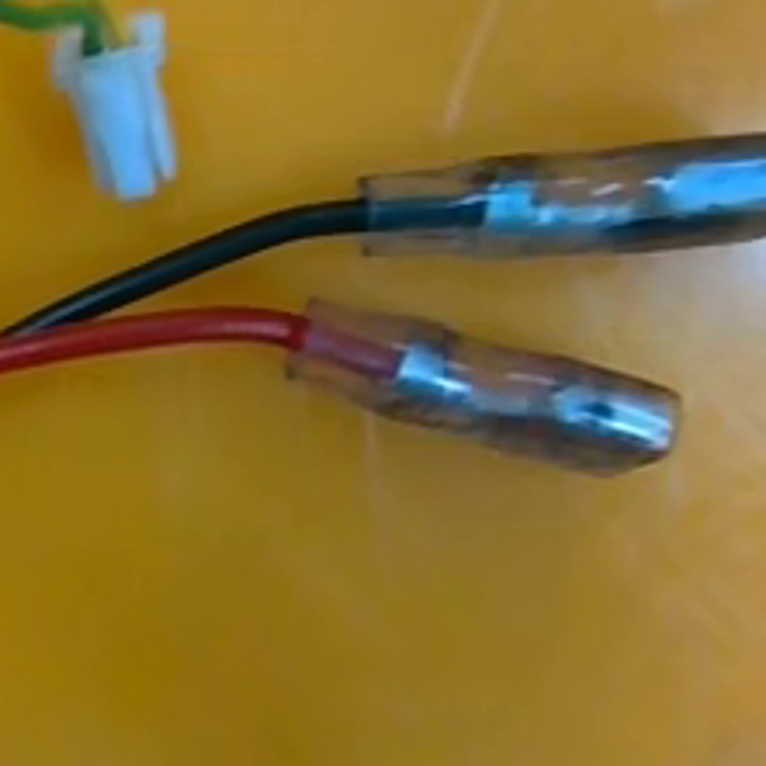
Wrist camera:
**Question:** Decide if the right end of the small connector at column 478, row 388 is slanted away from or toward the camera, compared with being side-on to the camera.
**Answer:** away from the camera

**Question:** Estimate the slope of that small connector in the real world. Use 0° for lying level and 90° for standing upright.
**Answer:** 7 degrees

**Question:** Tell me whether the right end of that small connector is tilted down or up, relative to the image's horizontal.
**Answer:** down

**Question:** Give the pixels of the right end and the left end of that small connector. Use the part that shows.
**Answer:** column 673, row 442 and column 299, row 337

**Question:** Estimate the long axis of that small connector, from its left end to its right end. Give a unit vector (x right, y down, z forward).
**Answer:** [0.93, 0.29, 0.23]

